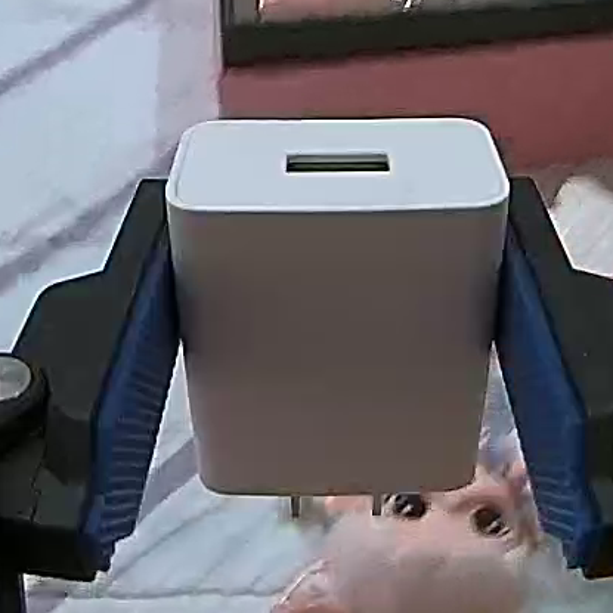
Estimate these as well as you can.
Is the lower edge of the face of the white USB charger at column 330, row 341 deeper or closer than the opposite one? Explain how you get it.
Normal (right, down, forward): [-0.01, 0.47, -0.88]
Result: Deeper.

